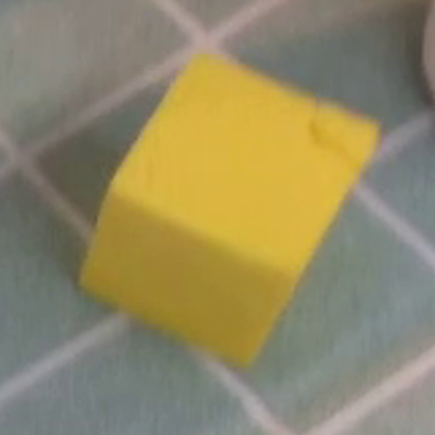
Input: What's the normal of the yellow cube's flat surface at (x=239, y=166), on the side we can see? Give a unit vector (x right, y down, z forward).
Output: [0.20, -0.50, -0.84]
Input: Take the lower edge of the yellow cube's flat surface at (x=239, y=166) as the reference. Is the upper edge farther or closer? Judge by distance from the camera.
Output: farther
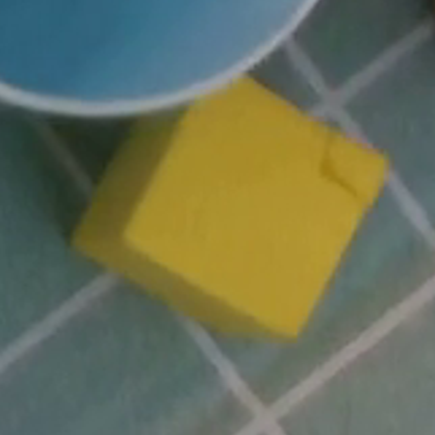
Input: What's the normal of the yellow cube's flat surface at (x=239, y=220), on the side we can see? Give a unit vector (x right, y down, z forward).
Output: [0.32, -0.04, -0.95]
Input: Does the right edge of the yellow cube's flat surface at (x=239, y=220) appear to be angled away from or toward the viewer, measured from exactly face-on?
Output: away
